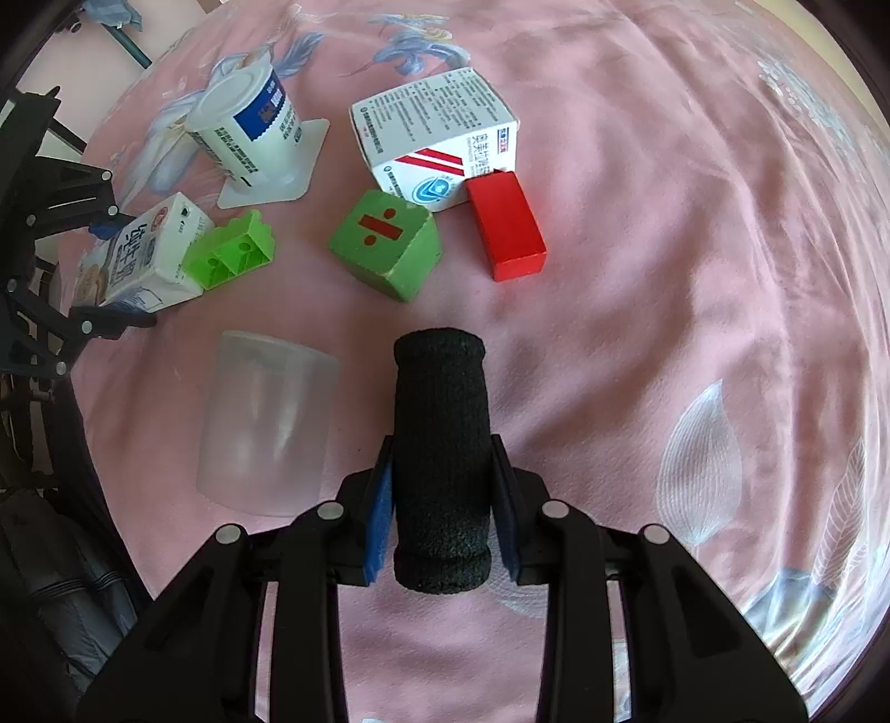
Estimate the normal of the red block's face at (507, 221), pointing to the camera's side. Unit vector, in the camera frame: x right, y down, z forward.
[-0.11, -0.11, -0.99]
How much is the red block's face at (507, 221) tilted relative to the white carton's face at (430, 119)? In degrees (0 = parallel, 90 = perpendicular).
1 deg
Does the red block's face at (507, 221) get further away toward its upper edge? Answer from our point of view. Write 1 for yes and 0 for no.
1
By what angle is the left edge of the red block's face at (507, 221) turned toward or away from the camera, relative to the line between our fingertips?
7 deg away from the camera
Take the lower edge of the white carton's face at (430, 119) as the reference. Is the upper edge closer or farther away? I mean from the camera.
Farther away
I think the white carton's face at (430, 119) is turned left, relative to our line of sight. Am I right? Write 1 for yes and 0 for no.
1
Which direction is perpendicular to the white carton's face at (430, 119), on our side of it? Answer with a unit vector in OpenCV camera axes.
[-0.13, -0.12, -0.98]
